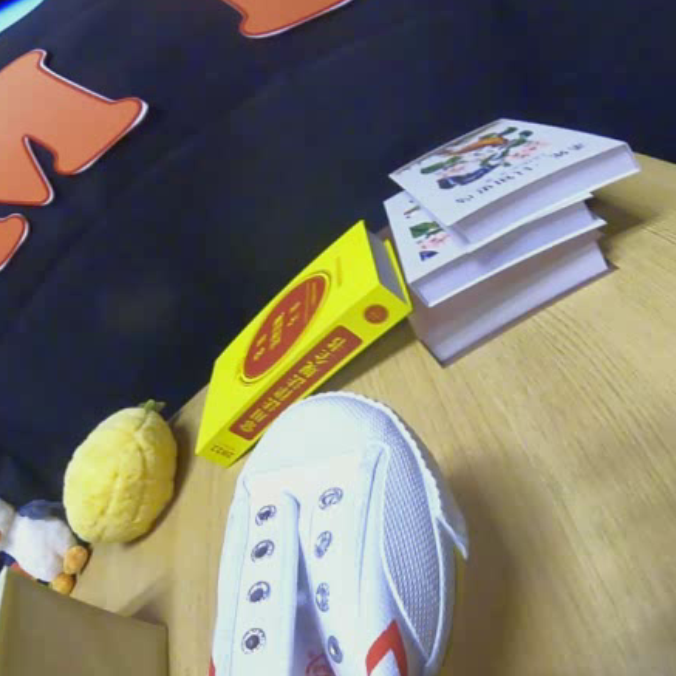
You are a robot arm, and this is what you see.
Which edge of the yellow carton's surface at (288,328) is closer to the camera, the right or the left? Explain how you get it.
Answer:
Normal (right, down, forward): x=-0.74, y=-0.54, z=-0.40
Result: The right edge.
